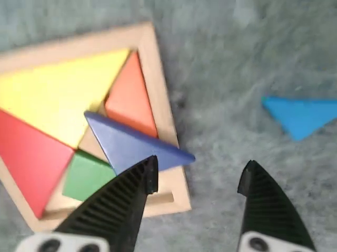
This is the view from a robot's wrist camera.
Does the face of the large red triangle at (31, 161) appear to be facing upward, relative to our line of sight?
No
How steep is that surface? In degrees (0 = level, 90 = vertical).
1°
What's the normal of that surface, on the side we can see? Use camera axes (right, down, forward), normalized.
x=-0.06, y=0.41, z=-0.91
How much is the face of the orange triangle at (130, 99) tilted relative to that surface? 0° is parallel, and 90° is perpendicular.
2°
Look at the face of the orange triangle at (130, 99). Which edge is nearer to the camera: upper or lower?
Upper
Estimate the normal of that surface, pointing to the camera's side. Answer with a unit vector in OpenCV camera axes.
x=-0.03, y=0.40, z=-0.92
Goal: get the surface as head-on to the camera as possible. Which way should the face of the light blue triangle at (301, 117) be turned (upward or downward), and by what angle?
Turn it 24° up
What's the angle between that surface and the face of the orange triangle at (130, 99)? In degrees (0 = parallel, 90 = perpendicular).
4°
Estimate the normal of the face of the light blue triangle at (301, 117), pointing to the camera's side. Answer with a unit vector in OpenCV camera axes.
x=-0.09, y=0.41, z=-0.91
